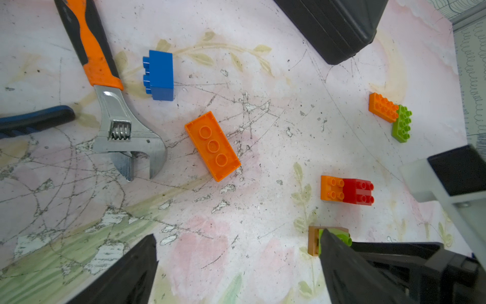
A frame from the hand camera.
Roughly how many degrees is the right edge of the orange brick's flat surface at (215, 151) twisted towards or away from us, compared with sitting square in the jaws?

away by 21 deg

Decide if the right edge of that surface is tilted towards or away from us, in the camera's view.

away

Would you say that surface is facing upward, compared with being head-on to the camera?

yes

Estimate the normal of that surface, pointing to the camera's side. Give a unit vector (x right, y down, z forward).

x=0.37, y=-0.17, z=-0.91

